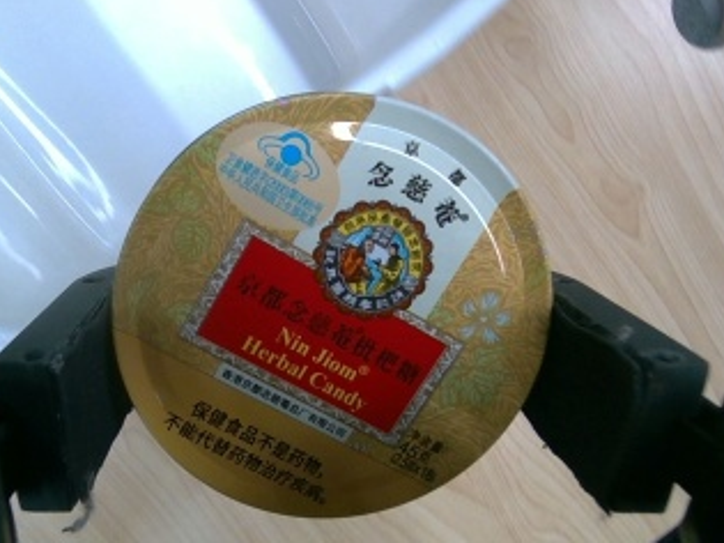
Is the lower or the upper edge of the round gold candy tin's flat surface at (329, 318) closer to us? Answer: upper
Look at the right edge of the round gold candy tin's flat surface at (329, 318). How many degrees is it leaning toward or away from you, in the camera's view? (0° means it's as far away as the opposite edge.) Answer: 7 degrees away
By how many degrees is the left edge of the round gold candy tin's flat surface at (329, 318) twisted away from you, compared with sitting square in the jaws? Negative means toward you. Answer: 0
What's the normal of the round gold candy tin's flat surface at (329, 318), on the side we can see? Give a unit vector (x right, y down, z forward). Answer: x=0.17, y=0.19, z=-0.97
